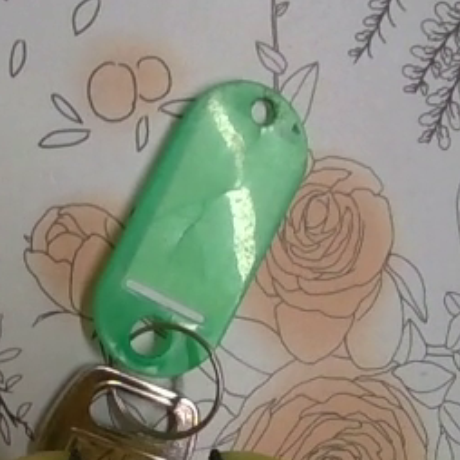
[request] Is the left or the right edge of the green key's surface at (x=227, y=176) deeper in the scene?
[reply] The right edge
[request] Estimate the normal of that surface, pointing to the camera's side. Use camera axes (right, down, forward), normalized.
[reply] (0.36, 0.02, -0.93)
